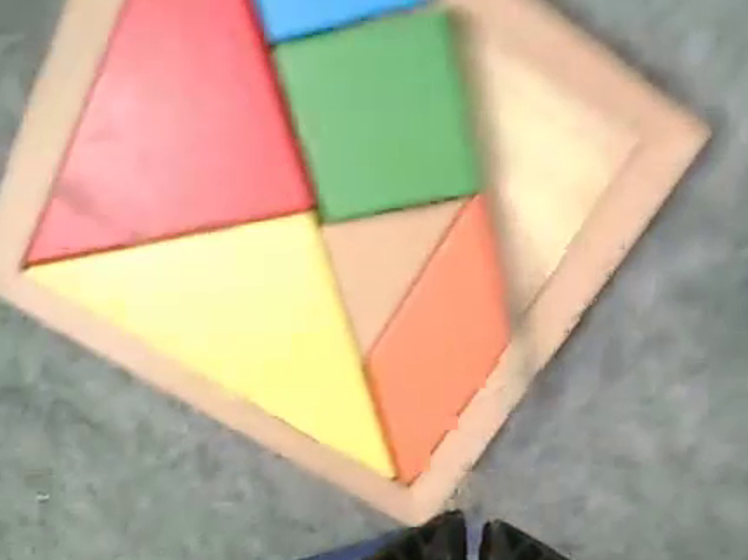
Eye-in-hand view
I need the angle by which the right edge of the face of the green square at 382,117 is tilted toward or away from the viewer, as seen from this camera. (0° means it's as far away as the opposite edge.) Toward the viewer by 10 deg
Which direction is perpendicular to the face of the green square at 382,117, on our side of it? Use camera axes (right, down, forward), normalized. (-0.18, 0.23, -0.96)
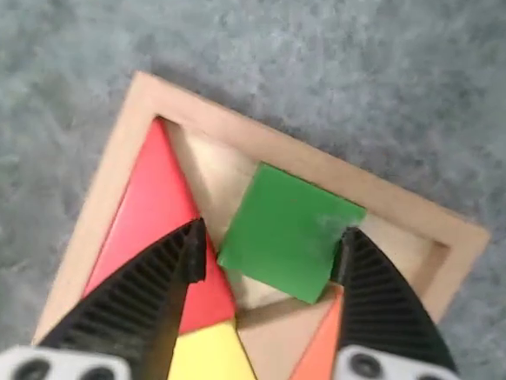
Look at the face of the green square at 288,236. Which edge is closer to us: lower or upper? The upper edge
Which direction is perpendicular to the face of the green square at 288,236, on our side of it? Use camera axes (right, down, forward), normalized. (0.00, 0.22, -0.98)
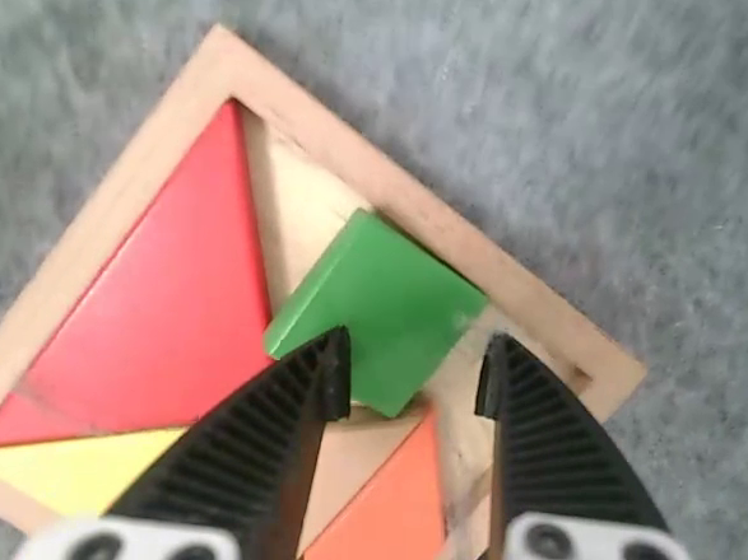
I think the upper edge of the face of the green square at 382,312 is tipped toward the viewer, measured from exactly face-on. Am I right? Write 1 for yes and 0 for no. 1
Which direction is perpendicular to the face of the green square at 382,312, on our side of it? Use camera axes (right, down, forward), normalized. (0.04, 0.26, -0.96)
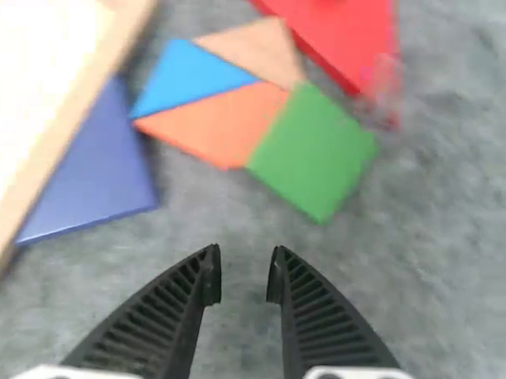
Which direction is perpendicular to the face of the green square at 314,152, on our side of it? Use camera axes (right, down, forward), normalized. (0.20, -0.02, -0.98)
